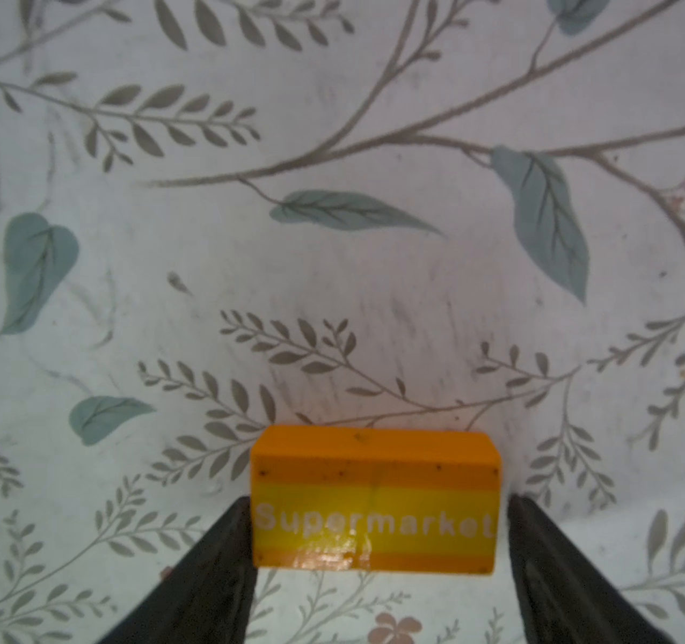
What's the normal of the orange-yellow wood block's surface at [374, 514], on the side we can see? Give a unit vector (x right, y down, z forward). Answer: [-0.13, 0.13, -0.98]
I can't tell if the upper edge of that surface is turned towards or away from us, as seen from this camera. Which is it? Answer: towards
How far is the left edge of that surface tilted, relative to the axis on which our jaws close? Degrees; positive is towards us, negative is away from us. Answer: -1
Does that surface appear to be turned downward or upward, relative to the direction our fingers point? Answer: up
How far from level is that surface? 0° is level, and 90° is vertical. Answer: 2 degrees
